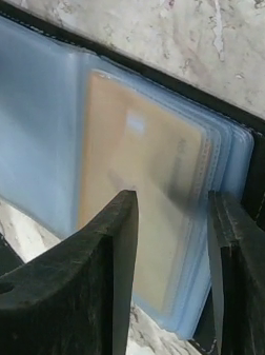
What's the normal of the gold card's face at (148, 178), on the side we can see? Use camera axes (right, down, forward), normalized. x=-0.69, y=0.35, z=-0.63
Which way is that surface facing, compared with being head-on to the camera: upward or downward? down
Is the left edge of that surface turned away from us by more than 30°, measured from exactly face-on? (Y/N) Y
